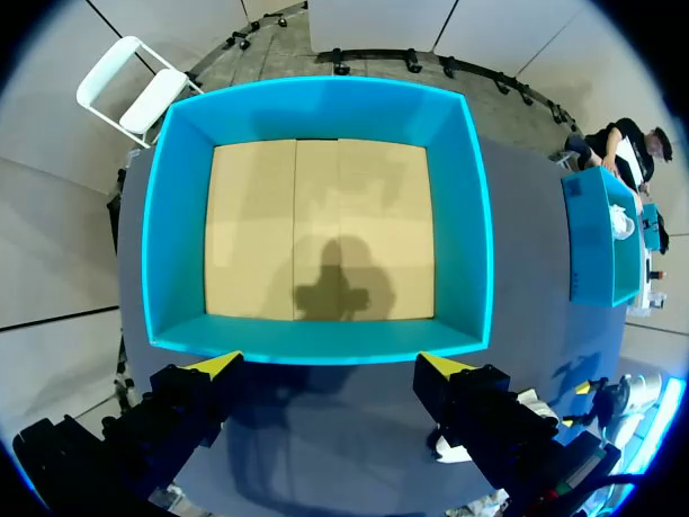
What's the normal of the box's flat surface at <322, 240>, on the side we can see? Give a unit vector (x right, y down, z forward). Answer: (0.07, -0.03, -1.00)
